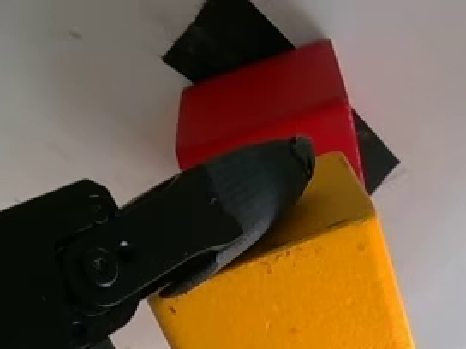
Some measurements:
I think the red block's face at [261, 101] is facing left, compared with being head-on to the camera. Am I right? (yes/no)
Yes
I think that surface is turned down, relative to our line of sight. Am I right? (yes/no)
No
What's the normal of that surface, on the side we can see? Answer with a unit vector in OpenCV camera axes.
[-0.28, -0.85, -0.45]
